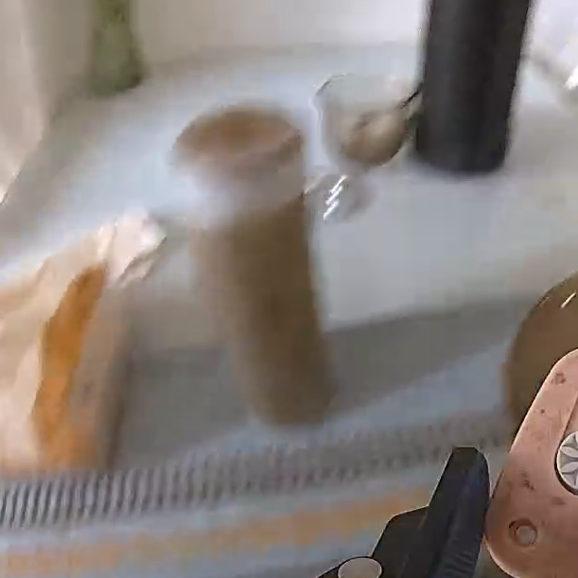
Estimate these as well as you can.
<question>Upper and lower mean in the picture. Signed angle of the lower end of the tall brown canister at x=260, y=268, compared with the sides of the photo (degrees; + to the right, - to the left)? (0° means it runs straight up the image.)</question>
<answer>11</answer>
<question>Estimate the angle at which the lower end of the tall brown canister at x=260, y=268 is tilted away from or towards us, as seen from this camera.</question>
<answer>41 deg away from us</answer>
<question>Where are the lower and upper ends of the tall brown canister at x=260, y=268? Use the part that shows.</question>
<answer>x=300, y=427 and x=235, y=107</answer>
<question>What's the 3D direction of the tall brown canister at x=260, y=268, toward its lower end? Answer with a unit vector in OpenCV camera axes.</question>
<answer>(0.15, 0.75, 0.65)</answer>
